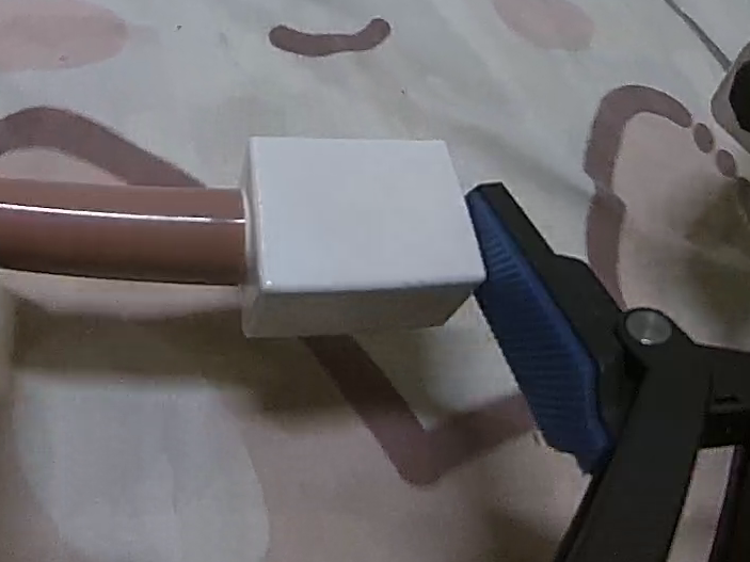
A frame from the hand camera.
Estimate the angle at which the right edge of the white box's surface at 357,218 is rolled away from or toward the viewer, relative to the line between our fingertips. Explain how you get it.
Normal (right, down, forward): x=0.23, y=-0.44, z=-0.87
Line between the fingertips: x=0.97, y=-0.05, z=0.24
Result: away from the viewer by 2°
